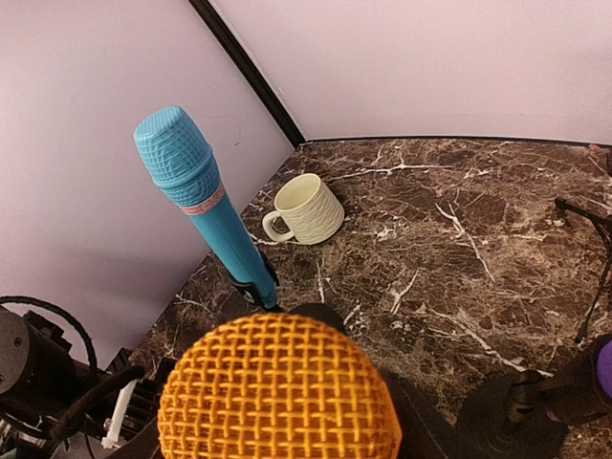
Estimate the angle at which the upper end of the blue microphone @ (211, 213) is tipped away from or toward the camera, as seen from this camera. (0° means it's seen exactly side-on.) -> 47° toward
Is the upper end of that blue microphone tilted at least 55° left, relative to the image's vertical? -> No
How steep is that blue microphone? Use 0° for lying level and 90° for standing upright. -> 71°
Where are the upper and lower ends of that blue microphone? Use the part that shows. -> (152, 114) and (275, 309)
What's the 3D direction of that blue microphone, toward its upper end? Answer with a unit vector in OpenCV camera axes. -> [-0.21, -0.61, -0.77]
